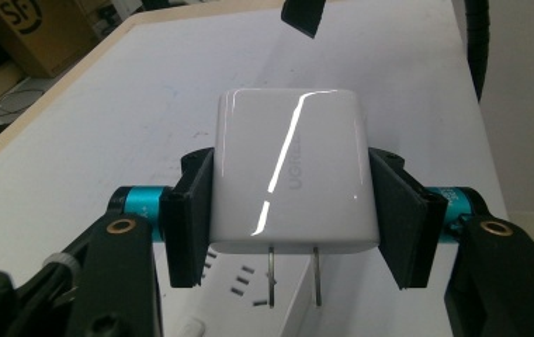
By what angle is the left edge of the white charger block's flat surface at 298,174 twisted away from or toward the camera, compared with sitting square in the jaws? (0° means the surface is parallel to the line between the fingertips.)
3° away.

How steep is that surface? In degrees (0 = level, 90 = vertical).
20°.

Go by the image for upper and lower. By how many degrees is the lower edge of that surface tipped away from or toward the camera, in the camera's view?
23° toward.

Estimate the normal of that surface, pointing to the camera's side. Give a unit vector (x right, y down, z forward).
(-0.04, -0.40, -0.91)

